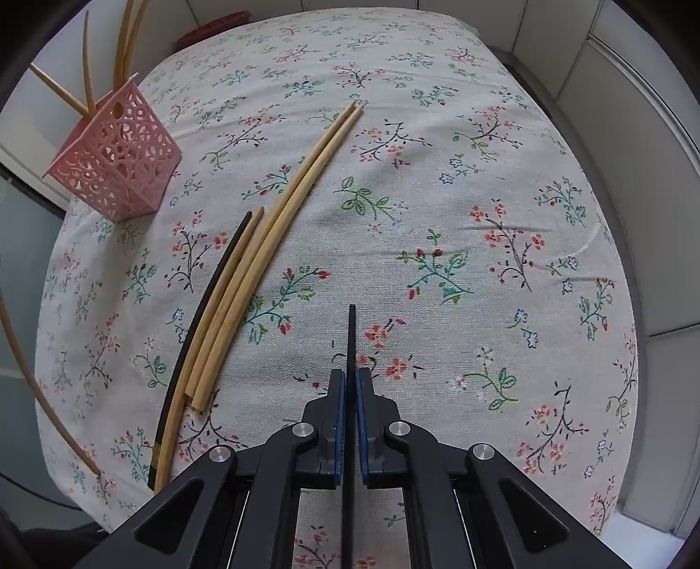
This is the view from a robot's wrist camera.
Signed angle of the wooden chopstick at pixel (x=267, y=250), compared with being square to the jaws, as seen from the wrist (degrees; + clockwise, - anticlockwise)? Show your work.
Ends: upper (x=362, y=106); lower (x=197, y=409)
Axis, lower to upper (right, down, forward): x=0.39, y=-0.88, z=0.27
Fingers: x=0.00, y=-0.17, z=0.99
Result: 25
